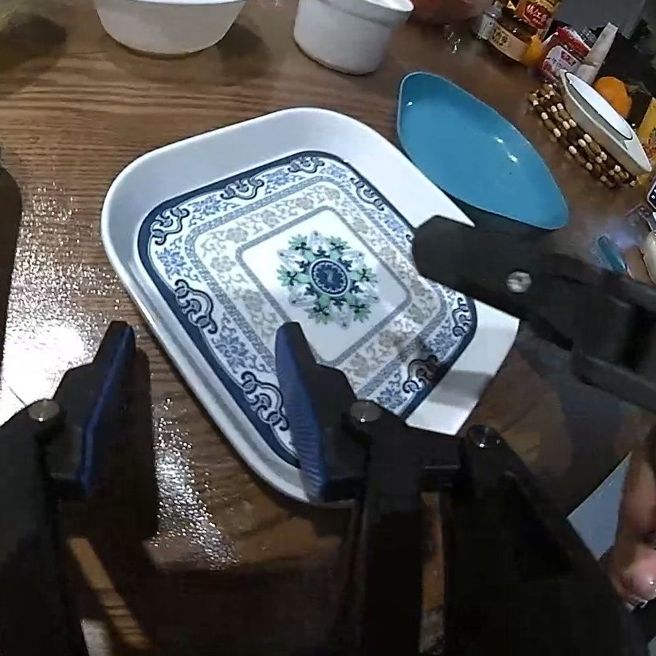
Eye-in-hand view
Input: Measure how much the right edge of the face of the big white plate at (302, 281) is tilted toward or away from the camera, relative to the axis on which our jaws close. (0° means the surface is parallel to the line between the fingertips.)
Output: 7 degrees away
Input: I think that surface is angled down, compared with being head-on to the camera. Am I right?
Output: no
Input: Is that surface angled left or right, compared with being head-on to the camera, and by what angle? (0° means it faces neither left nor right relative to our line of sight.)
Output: 21 degrees right
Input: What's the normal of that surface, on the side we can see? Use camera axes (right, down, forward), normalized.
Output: (0.37, -0.39, -0.84)
